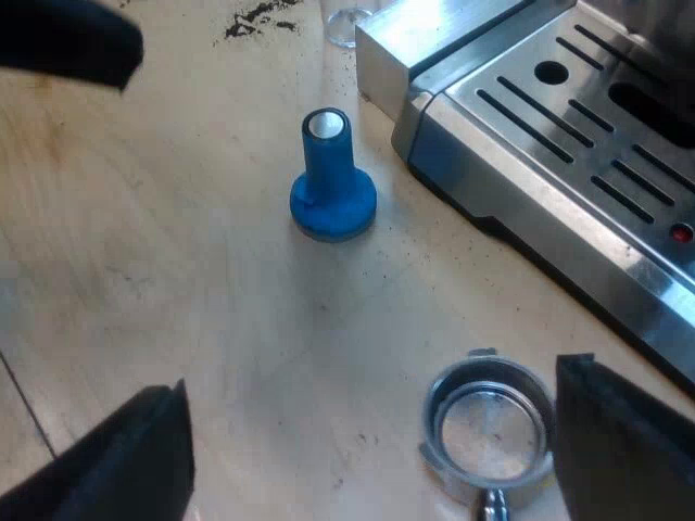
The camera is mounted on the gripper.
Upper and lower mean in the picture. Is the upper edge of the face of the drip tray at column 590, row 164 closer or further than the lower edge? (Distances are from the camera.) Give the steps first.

Normal (right, down, forward): x=-0.04, y=-0.53, z=-0.85
Result: further

